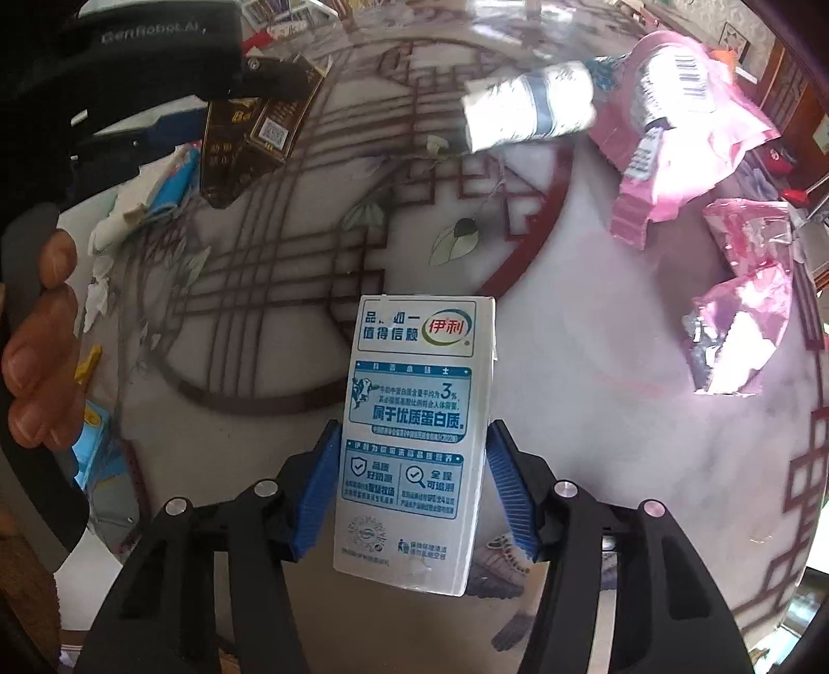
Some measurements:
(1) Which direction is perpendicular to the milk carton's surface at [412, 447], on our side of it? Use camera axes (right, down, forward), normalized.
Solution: (-0.25, -0.24, -0.94)
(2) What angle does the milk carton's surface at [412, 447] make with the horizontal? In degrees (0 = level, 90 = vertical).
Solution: 1°.
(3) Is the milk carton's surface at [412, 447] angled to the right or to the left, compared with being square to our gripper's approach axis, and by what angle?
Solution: To the left by 16°.
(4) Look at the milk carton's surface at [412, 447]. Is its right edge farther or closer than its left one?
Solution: Closer.
